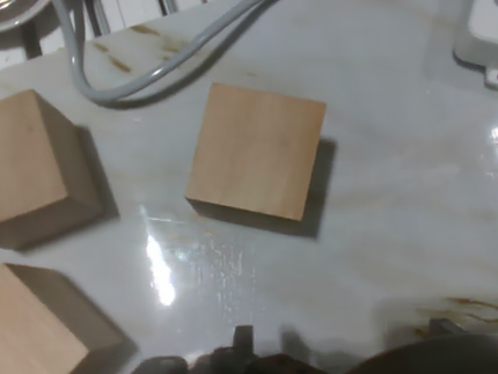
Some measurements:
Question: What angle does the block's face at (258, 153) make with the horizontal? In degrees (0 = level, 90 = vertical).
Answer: 1 degree

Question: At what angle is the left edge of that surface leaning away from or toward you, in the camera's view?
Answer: 2 degrees away

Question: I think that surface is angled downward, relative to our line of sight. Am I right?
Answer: Nope

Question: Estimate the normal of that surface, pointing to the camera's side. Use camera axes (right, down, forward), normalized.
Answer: [-0.04, -0.22, -0.98]

